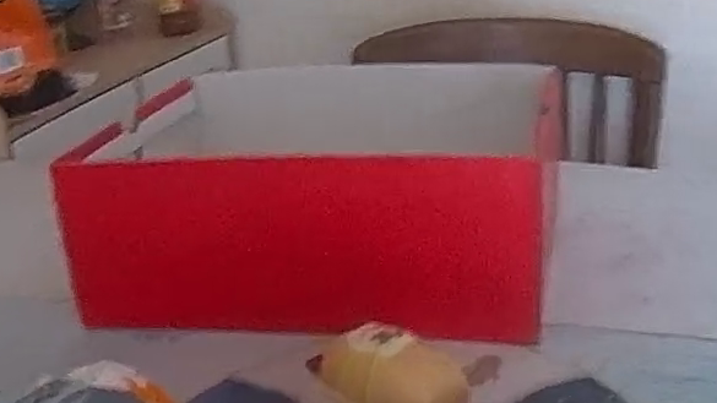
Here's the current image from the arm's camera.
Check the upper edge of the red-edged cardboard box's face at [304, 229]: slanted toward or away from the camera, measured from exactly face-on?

Toward.

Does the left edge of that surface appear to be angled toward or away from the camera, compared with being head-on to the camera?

Away.

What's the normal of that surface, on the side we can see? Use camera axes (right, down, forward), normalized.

x=-0.22, y=0.40, z=-0.89

